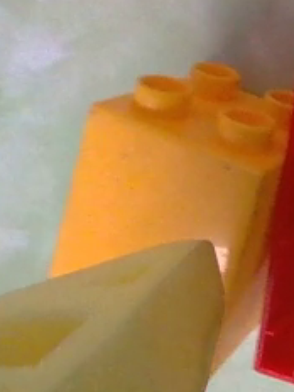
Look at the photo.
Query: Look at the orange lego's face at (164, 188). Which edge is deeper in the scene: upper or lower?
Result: lower
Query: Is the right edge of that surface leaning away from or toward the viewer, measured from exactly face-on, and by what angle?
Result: toward by 33 degrees
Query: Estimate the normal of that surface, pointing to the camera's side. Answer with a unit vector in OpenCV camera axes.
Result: x=-0.55, y=0.29, z=-0.79
